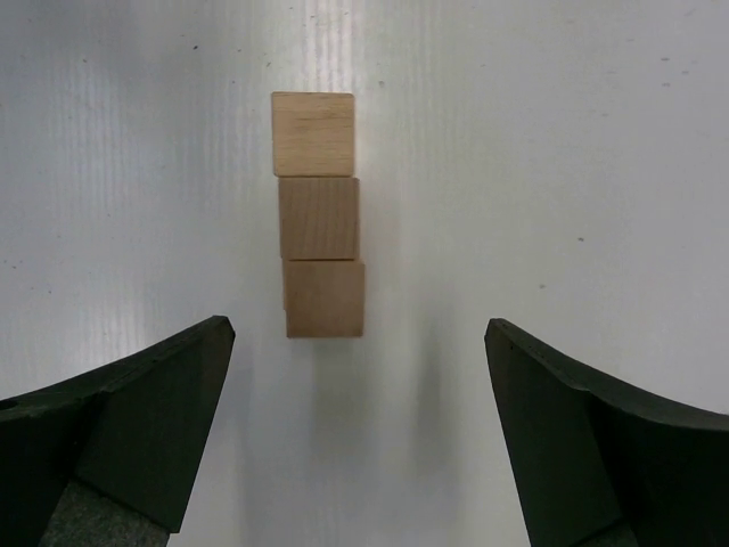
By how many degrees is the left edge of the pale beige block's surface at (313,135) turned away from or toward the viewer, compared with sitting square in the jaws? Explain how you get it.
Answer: Normal (right, down, forward): x=0.10, y=0.16, z=-0.98
Line between the fingertips: x=1.00, y=0.00, z=-0.03
Result: Toward by 8 degrees
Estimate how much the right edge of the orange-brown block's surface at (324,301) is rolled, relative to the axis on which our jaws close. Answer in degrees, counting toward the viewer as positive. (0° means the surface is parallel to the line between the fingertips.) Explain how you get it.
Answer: Normal (right, down, forward): x=0.09, y=0.17, z=-0.98
Line between the fingertips: x=1.00, y=0.00, z=-0.03
Result: -7
